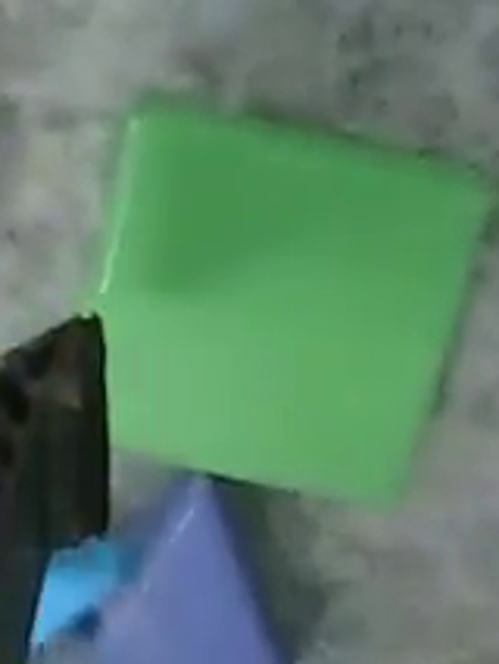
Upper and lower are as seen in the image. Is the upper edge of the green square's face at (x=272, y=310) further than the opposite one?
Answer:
No
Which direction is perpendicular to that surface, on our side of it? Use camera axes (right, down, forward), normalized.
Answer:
(-0.01, 0.46, -0.89)
